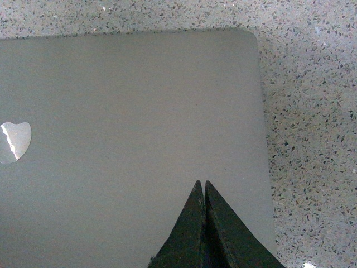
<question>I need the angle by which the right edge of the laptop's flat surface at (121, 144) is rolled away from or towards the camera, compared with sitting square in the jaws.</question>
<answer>Towards the camera by 8°.</answer>
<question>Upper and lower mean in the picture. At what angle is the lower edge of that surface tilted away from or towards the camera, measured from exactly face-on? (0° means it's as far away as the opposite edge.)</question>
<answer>Towards the camera by 4°.</answer>
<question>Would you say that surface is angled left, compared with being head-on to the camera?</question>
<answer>Yes.</answer>
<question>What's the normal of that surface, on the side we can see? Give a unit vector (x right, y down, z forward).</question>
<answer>(-0.14, -0.11, -0.98)</answer>
